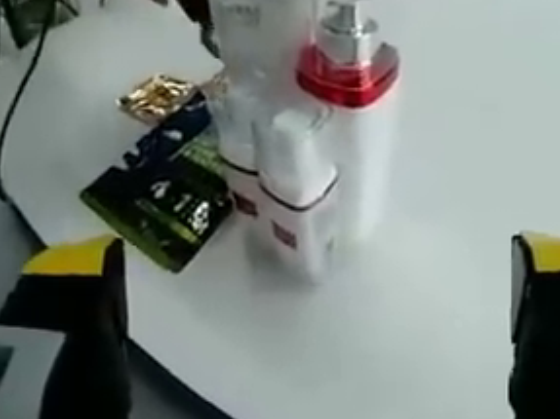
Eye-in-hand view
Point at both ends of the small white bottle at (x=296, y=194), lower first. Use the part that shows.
(x=309, y=280) and (x=285, y=107)
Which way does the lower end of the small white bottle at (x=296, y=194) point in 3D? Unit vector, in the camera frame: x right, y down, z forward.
x=0.12, y=0.67, z=0.73
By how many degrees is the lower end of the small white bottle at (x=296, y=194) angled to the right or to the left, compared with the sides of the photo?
to the right by 8°
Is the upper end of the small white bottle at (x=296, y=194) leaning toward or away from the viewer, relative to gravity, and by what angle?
away from the viewer by 6°
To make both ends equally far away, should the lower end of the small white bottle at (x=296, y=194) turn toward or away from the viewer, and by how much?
turn it toward the viewer by 48°
